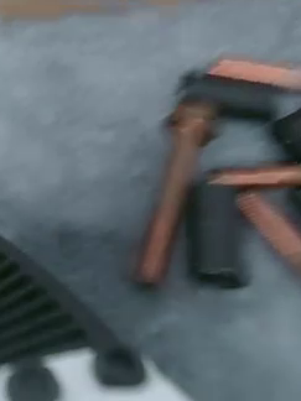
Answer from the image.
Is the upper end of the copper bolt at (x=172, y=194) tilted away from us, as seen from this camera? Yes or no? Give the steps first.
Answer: Ends: upper (x=198, y=103); lower (x=146, y=286)
Axis, lower to upper (right, down, forward): x=0.27, y=-0.87, z=0.42
Result: yes
